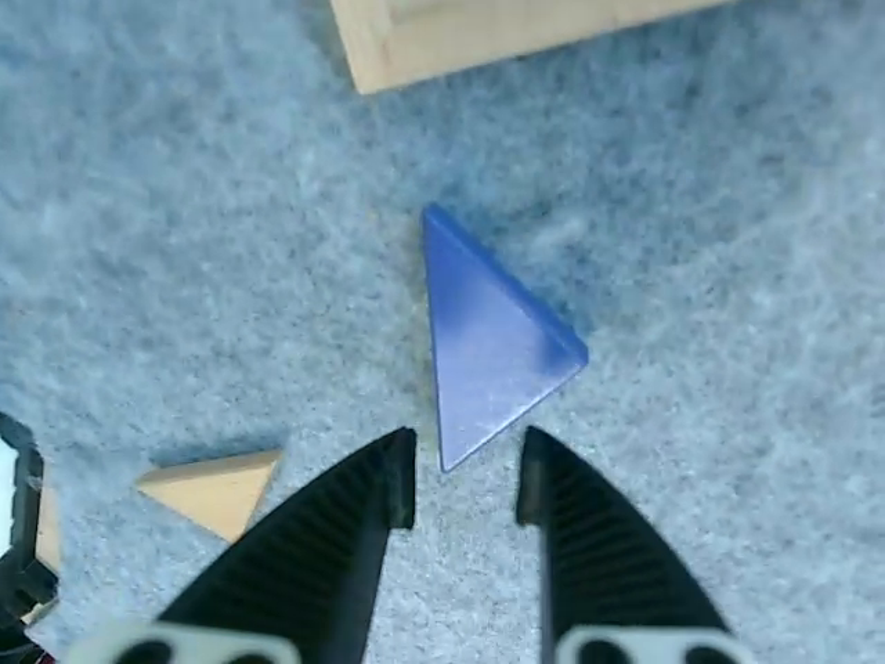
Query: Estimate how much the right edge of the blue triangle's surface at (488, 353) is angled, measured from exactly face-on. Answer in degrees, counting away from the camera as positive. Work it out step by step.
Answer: Normal (right, down, forward): x=-0.19, y=0.37, z=-0.91
Result: -8
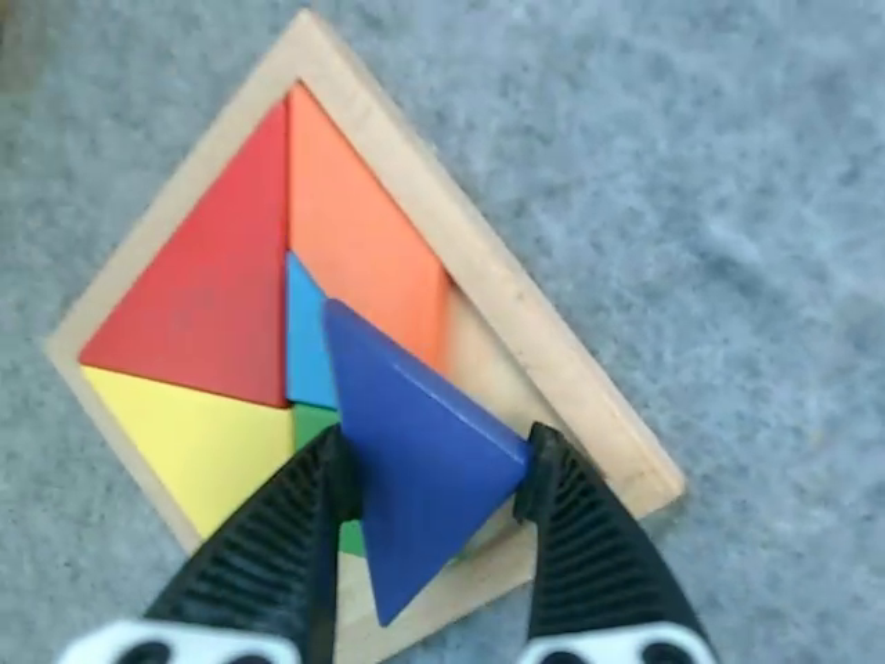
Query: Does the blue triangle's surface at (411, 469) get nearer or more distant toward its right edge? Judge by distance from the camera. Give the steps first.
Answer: Normal (right, down, forward): x=-0.40, y=0.25, z=-0.88
Result: Nearer.
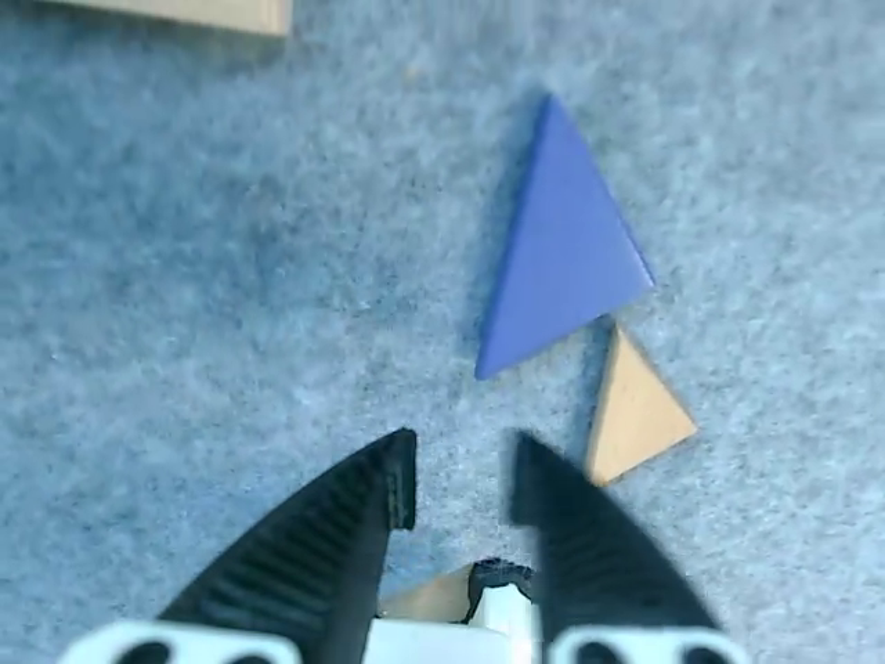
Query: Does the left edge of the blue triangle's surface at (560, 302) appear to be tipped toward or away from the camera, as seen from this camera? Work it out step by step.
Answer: Normal (right, down, forward): x=0.14, y=0.47, z=-0.87
Result: Toward the camera.
